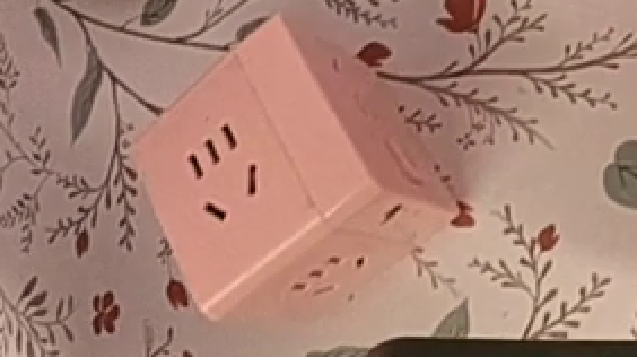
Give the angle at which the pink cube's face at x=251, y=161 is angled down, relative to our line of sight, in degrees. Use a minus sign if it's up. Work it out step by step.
Normal (right, down, forward): [-0.51, -0.15, -0.85]
Result: -12
